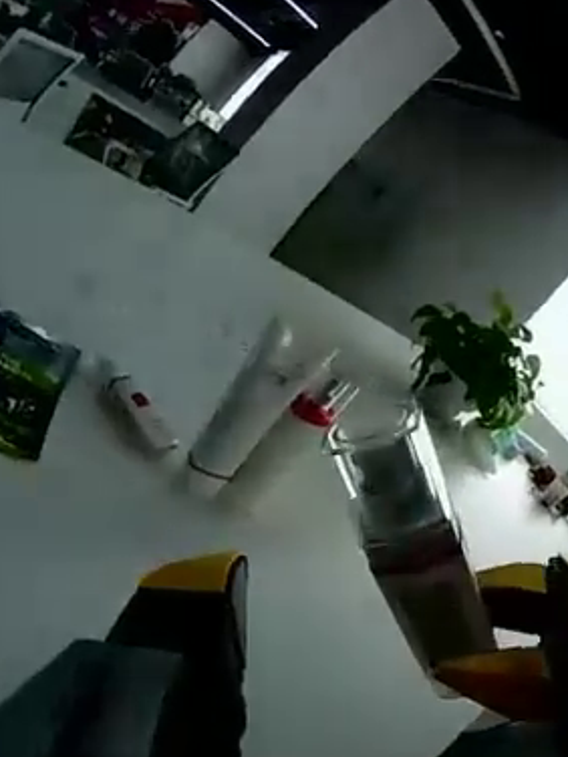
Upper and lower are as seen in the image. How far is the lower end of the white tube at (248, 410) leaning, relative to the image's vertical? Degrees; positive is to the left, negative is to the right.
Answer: 37
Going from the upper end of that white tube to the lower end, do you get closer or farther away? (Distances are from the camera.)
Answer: farther away
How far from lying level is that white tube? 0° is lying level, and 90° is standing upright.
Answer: 88°
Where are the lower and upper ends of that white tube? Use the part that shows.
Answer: (191, 490) and (309, 331)
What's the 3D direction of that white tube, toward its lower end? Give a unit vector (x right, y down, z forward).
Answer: [-0.58, 0.73, 0.36]
